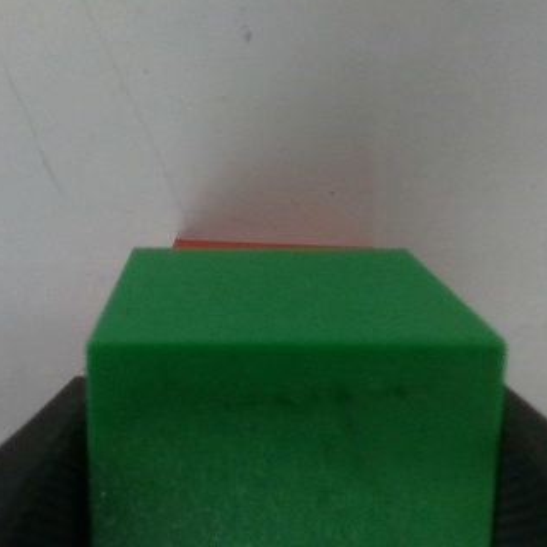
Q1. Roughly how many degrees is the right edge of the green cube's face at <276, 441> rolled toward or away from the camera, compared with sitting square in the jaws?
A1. 2 degrees away from the camera

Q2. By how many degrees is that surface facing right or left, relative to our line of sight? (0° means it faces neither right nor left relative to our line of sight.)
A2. 5 degrees right

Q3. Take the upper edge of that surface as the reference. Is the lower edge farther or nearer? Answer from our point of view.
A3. farther

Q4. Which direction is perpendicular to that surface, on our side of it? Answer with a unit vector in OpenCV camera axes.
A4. x=0.08, y=0.18, z=-0.98

